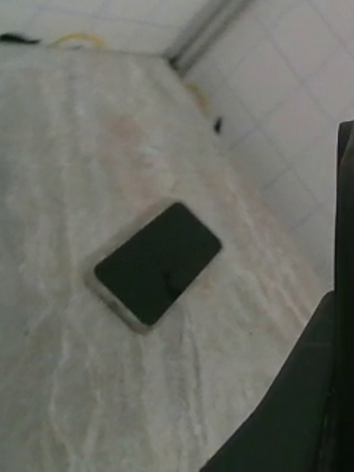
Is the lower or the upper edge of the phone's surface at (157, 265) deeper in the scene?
The upper edge.
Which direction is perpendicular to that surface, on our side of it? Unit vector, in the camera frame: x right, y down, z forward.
(0.53, -0.55, -0.65)
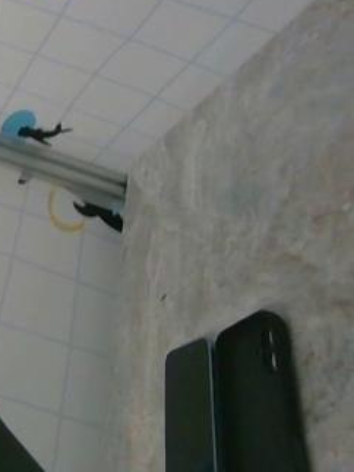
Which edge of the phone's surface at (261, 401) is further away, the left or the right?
The left edge.
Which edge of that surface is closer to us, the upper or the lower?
The lower edge.
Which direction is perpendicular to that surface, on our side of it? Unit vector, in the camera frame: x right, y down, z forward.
(-0.86, -0.27, -0.44)
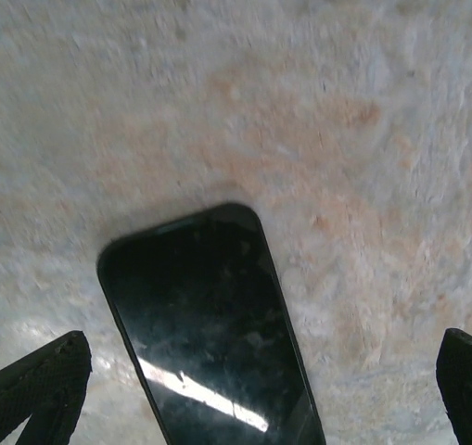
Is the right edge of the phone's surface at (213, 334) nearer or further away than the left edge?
Further away.
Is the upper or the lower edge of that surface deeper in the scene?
The lower edge.
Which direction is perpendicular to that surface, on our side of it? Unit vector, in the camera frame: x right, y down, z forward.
(0.21, 0.11, -0.97)
